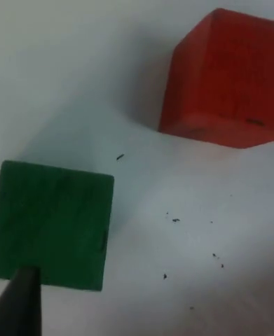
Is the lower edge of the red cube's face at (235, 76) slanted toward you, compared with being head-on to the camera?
Yes.
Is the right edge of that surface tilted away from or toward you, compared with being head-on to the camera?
Away.
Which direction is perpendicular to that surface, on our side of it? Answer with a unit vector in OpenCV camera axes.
x=0.24, y=-0.11, z=-0.96
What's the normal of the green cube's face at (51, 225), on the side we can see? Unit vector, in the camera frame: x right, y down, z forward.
x=0.23, y=-0.10, z=-0.97
